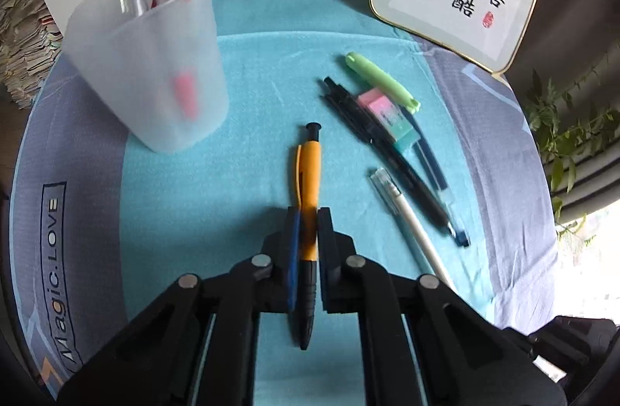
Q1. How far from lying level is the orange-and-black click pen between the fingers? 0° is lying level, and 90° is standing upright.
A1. 1°

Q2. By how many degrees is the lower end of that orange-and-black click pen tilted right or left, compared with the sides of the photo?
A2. 0°

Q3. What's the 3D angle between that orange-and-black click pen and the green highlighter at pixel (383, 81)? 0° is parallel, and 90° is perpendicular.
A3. 41°

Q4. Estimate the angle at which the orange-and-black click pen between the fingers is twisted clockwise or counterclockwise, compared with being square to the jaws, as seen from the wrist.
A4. 0°

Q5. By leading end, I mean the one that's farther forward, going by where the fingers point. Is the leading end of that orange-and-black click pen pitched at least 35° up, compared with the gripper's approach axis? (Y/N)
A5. Y

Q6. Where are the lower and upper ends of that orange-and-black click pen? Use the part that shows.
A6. (307, 349) and (309, 122)

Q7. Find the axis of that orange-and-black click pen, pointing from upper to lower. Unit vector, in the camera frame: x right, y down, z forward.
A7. [-0.01, 0.98, -0.21]

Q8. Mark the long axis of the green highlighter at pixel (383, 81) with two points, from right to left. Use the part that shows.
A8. (417, 111) and (347, 54)

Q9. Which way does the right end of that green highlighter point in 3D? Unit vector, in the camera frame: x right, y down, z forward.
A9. [0.65, 0.74, -0.17]

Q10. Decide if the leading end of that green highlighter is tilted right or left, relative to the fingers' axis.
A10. left

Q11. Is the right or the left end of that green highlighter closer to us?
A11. right

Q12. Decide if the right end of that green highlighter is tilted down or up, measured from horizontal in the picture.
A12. down

